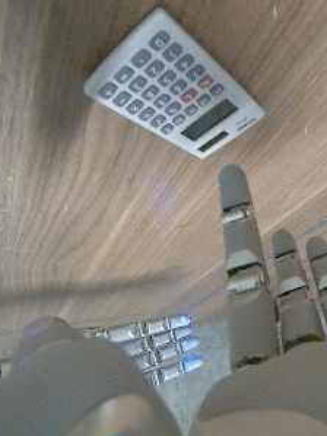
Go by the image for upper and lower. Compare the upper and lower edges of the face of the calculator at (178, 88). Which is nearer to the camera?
Upper.
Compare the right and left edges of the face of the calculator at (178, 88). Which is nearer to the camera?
Left.
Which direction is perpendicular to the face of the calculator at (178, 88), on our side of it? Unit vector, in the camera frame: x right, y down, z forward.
[0.14, 0.89, -0.44]
